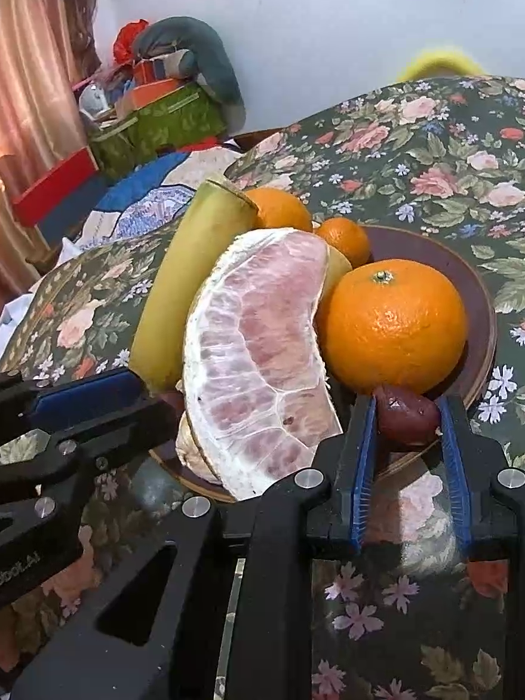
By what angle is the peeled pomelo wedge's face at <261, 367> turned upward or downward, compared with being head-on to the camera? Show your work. Normal (right, down, forward): (-0.04, -0.40, -0.92)
Result: up by 21 degrees
